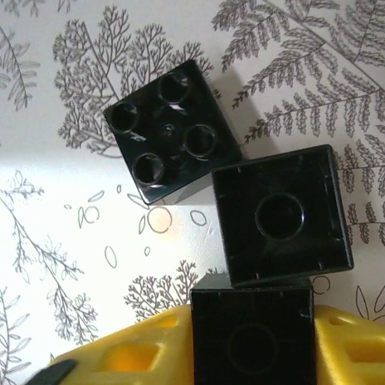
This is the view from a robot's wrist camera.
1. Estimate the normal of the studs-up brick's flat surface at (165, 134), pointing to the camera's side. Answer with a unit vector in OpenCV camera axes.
(-0.25, 0.01, -0.97)
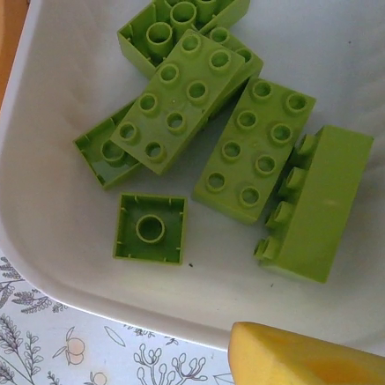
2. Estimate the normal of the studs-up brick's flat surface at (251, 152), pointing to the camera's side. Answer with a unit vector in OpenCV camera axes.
(0.05, -0.21, -0.98)
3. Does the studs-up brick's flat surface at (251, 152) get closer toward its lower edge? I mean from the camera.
yes
